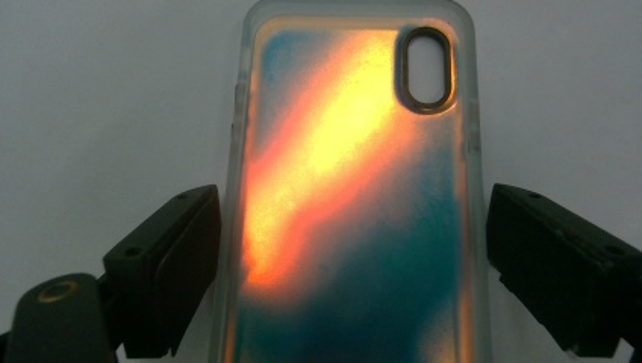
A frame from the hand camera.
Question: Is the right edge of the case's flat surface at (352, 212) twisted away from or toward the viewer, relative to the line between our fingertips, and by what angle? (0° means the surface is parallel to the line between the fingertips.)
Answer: Toward by 2°.

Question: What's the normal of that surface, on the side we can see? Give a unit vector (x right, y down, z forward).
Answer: [-0.03, -0.17, -0.99]

